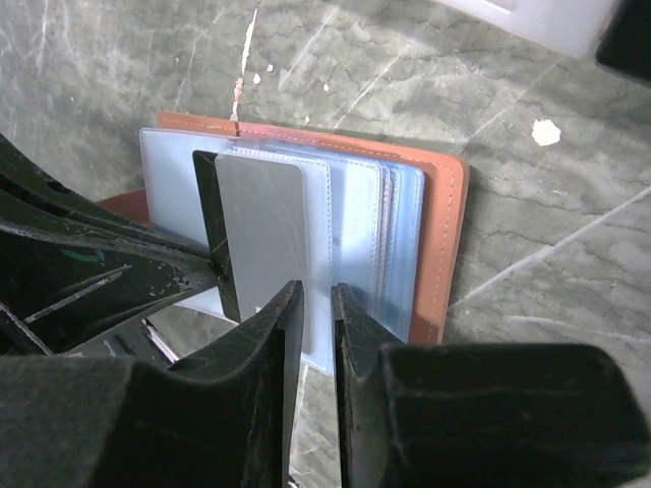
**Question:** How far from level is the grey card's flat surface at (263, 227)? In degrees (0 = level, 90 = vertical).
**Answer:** 10 deg

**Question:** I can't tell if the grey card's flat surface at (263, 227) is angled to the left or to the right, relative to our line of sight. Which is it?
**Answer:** left

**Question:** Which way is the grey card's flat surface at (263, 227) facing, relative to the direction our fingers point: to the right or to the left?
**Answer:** left

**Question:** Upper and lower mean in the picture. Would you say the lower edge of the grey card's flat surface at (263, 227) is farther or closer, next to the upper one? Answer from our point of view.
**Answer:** farther

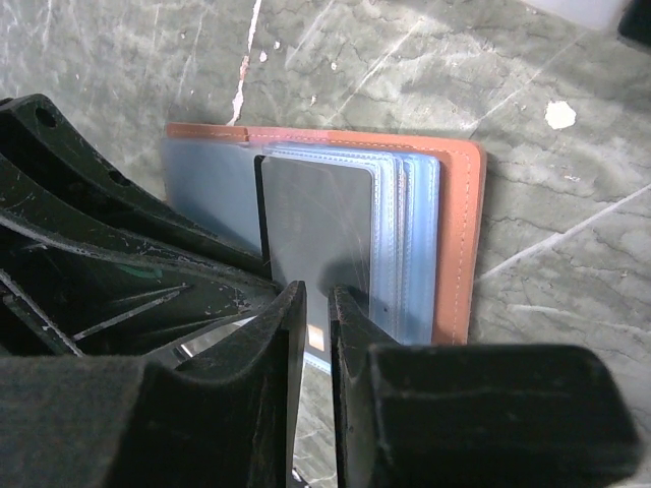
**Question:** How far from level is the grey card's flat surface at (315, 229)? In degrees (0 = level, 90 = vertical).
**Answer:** 1 deg

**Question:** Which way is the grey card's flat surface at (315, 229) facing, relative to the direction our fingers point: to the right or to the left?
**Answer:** left

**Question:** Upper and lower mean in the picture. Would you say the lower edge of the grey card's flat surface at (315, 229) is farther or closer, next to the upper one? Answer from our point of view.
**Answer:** farther

